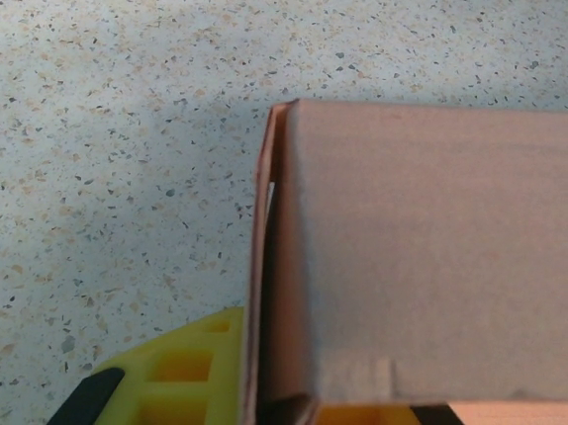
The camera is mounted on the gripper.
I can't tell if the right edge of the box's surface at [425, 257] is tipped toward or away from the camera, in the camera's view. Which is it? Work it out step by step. Normal (right, down, forward): x=0.10, y=-0.38, z=-0.92
Result: away
